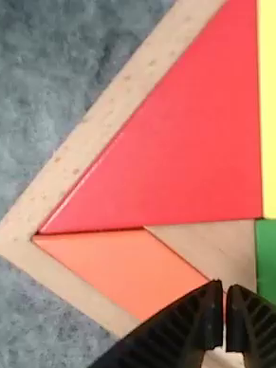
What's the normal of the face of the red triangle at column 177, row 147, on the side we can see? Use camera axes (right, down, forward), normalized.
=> x=-0.16, y=0.18, z=-0.97
